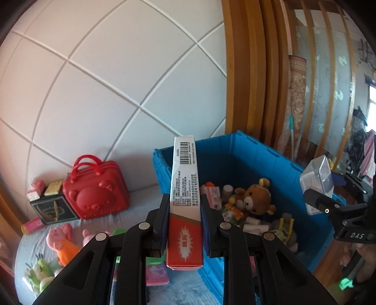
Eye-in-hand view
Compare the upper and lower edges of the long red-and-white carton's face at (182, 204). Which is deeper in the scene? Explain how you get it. Normal (right, down, forward): (-0.01, -0.74, -0.67)
Result: Upper.
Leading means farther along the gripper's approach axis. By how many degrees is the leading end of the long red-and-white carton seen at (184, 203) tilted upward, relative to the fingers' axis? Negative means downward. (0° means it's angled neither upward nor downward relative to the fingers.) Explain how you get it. Ends: upper (185, 136); lower (184, 270)
Axis, lower to upper (right, down, forward): (-0.01, -0.67, 0.74)
Fingers: (-0.03, -0.21, 0.98)
Result: 30
